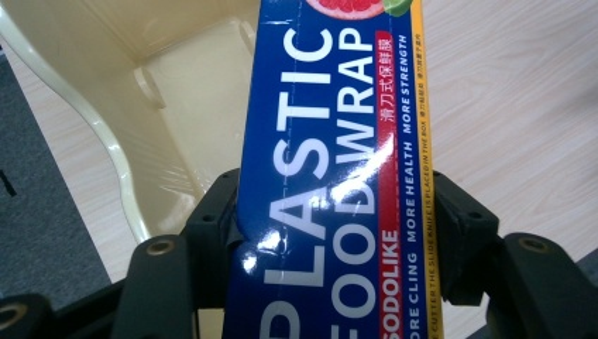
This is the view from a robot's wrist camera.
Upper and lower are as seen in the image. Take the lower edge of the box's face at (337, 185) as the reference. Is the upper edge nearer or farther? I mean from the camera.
Farther.
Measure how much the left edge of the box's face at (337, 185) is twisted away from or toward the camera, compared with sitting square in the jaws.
0 deg.
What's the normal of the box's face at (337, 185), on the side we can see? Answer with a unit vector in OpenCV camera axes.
x=0.00, y=-0.31, z=-0.95
